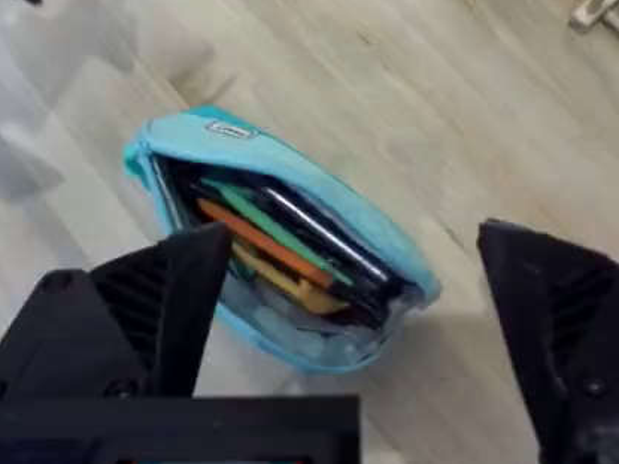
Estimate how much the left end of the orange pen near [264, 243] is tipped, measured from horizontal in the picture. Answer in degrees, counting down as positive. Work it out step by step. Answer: Ends: left [197, 199]; right [330, 285]
Result: -33
